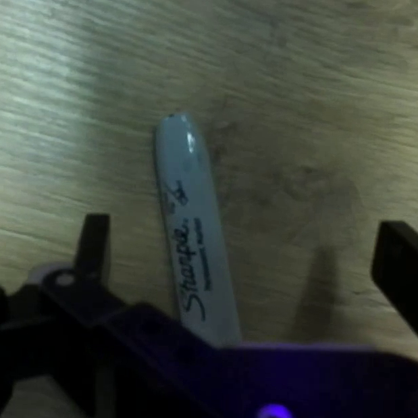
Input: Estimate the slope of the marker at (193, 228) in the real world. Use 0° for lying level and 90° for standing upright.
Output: 1°
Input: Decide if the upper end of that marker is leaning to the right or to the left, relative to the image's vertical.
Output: left
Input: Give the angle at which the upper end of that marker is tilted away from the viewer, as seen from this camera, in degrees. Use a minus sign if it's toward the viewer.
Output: -7
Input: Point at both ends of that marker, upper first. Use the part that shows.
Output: (172, 114) and (215, 347)
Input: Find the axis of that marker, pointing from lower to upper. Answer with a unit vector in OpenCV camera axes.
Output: [-0.18, -0.98, -0.09]
